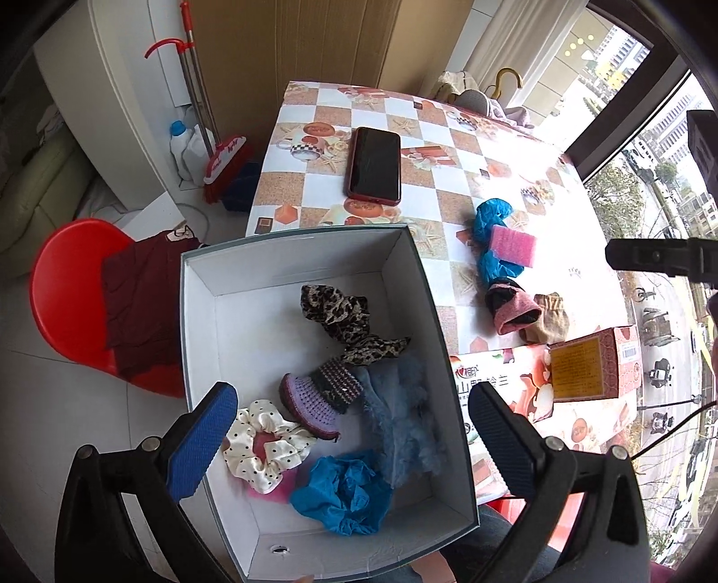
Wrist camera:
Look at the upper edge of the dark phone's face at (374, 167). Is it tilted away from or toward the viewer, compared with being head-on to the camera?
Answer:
Away
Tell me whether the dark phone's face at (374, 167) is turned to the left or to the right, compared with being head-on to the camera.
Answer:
Right
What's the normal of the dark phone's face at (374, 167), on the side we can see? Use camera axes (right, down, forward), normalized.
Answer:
x=0.17, y=-0.32, z=-0.93
